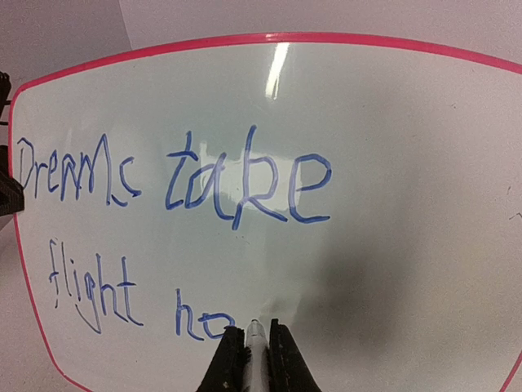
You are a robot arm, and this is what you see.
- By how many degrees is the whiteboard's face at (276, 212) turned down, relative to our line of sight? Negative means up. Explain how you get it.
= Normal (right, down, forward): x=-0.21, y=0.14, z=-0.97
Result: 11
